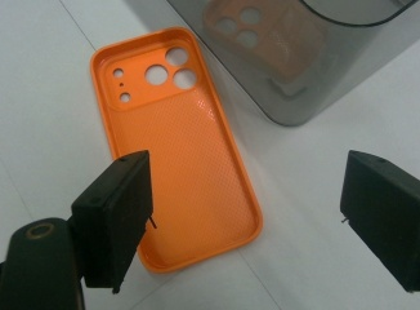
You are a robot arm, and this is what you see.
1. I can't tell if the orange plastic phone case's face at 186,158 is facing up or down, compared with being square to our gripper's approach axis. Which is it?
Up.
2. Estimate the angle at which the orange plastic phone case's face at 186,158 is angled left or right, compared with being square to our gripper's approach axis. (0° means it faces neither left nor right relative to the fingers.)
0°.
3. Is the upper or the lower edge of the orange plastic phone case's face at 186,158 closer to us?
Lower.
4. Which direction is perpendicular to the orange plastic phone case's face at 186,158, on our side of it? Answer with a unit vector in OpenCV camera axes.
[-0.03, -0.27, -0.96]
